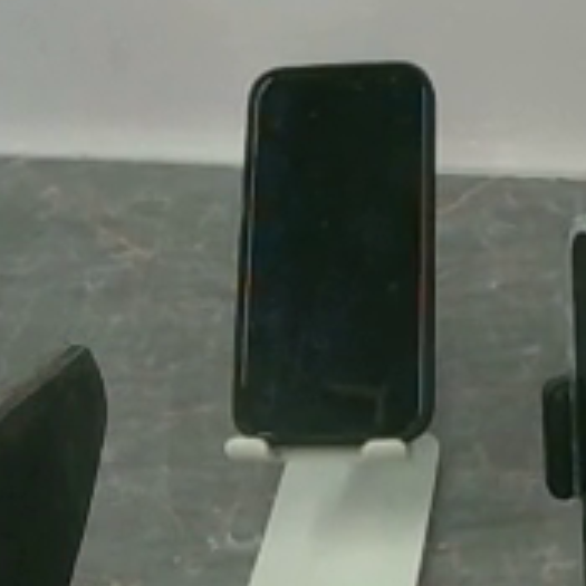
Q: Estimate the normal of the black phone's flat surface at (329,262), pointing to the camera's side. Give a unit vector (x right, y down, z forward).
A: x=-0.28, y=-0.19, z=-0.94
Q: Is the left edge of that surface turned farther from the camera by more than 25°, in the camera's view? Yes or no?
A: No
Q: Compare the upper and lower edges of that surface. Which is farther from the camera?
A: The upper edge
